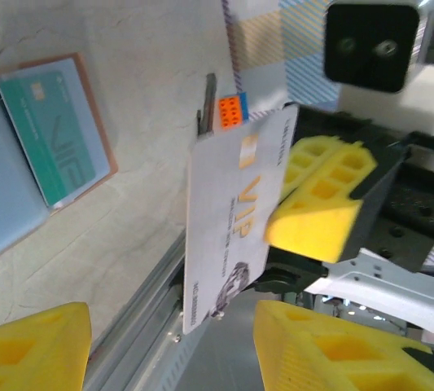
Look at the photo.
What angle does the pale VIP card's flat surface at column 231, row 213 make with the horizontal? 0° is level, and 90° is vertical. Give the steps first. Normal (right, down, forward): x=0.74, y=0.42, z=-0.53
Up: x=0.92, y=-0.01, z=-0.39
Result: 28°
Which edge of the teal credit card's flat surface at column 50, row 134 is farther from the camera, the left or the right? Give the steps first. Normal (right, down, forward): x=0.92, y=-0.01, z=-0.40
Result: the right edge
